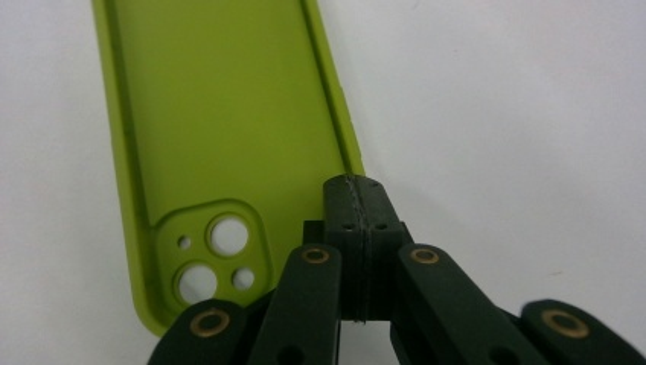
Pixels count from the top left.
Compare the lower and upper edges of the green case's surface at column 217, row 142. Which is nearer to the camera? the lower edge
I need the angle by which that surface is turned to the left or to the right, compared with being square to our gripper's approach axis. to the right by 4°
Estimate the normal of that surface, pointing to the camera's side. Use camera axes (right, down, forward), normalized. (0.07, -0.18, -0.98)
